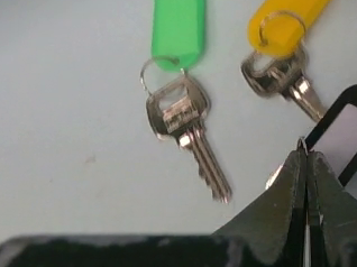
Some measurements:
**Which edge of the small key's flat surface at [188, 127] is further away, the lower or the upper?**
Upper

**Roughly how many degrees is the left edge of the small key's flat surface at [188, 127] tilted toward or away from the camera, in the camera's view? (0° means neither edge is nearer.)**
27 deg away

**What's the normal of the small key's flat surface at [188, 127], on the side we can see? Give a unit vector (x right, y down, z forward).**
x=-0.46, y=-0.14, z=-0.88

